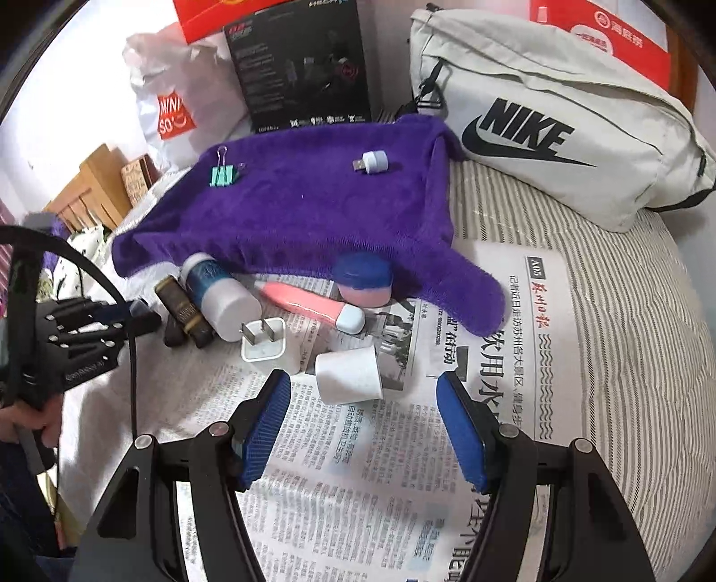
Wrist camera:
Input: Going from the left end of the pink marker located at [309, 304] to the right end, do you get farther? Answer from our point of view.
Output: Nope.
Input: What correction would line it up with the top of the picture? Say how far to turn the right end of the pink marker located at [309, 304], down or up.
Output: Turn it 21 degrees up.
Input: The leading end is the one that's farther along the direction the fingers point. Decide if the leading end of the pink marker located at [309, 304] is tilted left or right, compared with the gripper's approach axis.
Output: Left.
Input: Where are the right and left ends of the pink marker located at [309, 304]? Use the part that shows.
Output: [364, 325] and [255, 283]
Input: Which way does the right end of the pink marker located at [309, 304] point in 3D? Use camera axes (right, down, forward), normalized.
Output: x=0.89, y=0.29, z=-0.36
